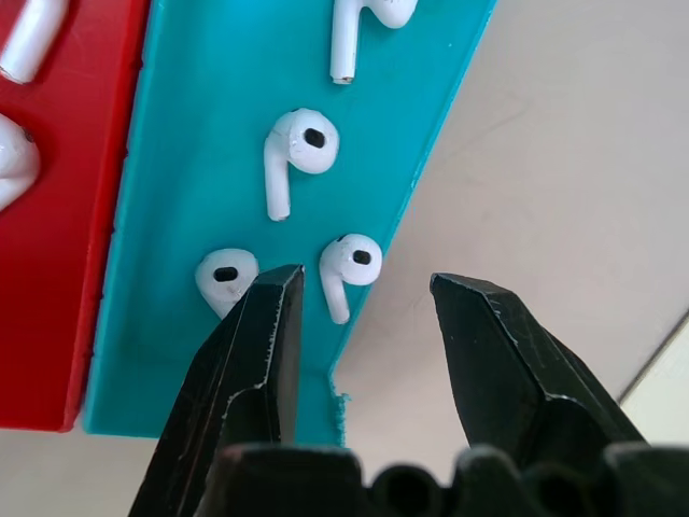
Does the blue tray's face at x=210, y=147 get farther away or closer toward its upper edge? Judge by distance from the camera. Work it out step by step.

Normal (right, down, forward): (0.35, 0.44, -0.83)
Result: closer

